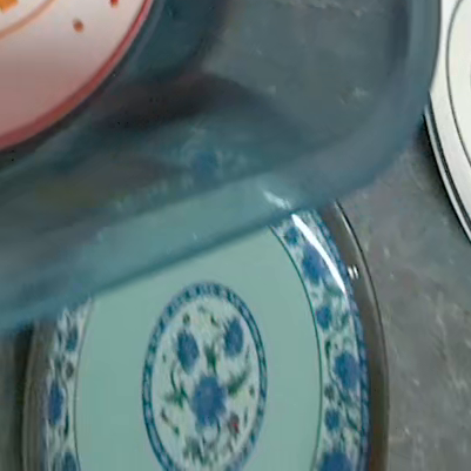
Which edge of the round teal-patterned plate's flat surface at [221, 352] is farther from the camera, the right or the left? right
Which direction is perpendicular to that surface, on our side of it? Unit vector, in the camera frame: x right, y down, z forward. (0.64, 0.03, -0.77)
